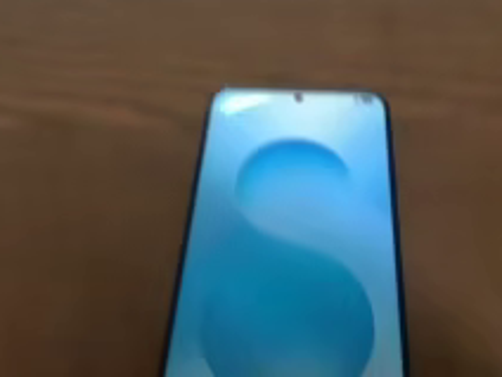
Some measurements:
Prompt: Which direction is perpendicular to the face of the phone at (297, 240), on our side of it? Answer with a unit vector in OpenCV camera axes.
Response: x=-0.04, y=-0.62, z=-0.79

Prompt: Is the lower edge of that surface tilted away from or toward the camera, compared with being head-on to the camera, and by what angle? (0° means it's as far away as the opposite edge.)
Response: 35 degrees toward

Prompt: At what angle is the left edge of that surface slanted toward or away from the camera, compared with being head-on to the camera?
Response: 0 degrees

